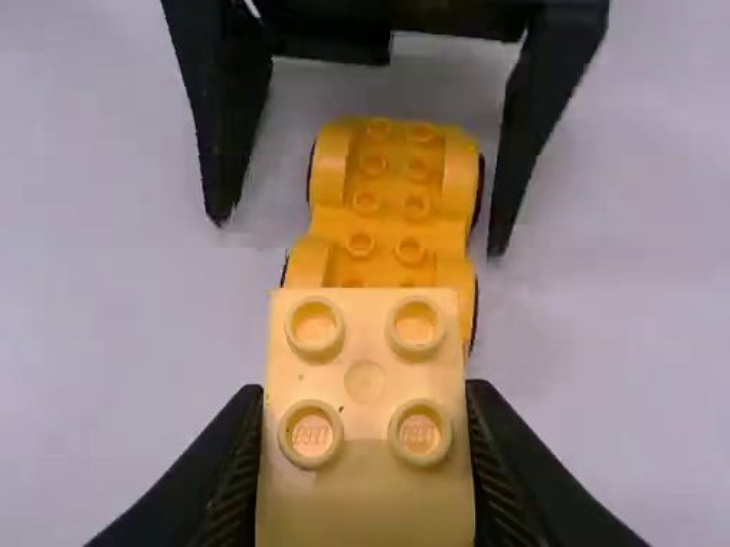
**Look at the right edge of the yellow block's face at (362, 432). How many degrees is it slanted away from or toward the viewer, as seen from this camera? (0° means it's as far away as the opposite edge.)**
0°.

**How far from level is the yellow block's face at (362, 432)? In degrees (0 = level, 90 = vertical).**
5°.

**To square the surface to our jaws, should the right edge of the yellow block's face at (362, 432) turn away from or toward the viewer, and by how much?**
Turn it 1° toward the viewer.

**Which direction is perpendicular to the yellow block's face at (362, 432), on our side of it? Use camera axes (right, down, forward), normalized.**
x=0.00, y=-0.37, z=-0.93

